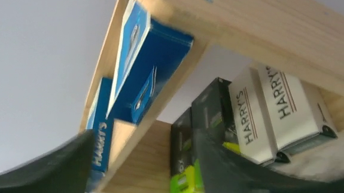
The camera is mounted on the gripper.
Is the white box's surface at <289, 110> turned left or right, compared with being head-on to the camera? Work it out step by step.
Normal (right, down, forward): [-0.90, -0.27, -0.34]
Result: left
